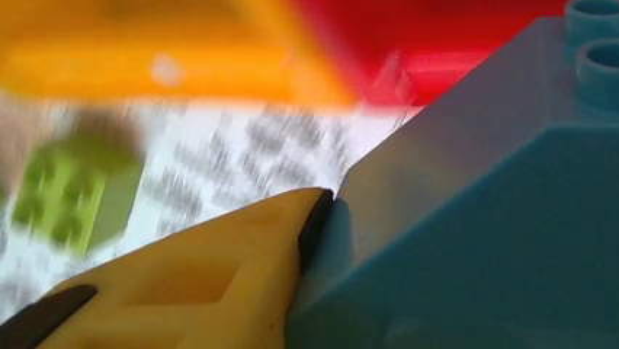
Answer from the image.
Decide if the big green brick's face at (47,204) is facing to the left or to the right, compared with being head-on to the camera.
left
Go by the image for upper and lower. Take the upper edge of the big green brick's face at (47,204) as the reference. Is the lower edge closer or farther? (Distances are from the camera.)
farther
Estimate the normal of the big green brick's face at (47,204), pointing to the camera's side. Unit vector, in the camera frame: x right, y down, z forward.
[-0.39, 0.32, -0.86]
